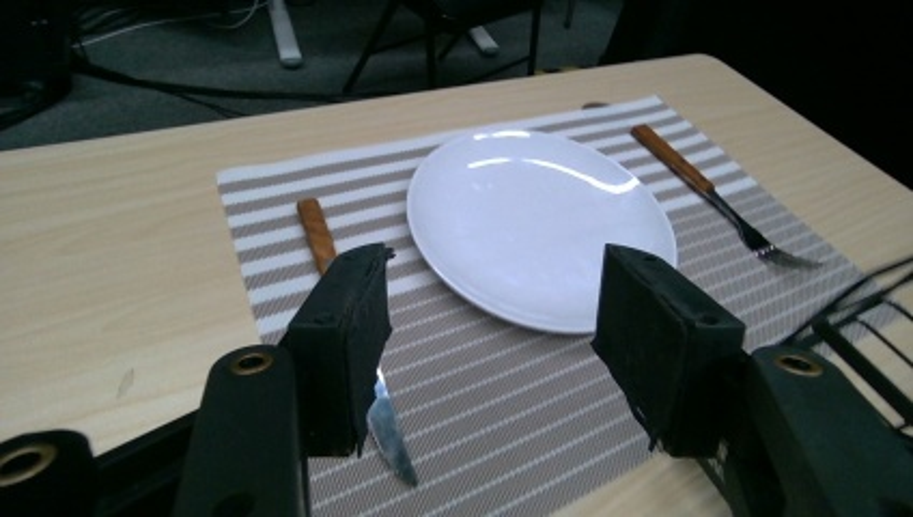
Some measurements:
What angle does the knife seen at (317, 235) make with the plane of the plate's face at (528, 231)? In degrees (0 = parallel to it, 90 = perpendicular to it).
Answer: 1°
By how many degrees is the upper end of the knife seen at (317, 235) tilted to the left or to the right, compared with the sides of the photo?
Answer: 18° left
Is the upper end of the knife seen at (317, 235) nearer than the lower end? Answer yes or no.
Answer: no
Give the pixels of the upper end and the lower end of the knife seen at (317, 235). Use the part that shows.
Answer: (306, 198) and (329, 272)
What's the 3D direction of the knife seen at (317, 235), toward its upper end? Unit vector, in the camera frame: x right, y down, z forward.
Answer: [-0.39, -0.75, 0.54]
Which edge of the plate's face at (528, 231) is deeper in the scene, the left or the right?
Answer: right
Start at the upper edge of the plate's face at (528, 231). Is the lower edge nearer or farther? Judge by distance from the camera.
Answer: nearer
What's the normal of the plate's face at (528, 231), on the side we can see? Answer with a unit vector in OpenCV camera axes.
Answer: [0.14, -0.62, -0.78]
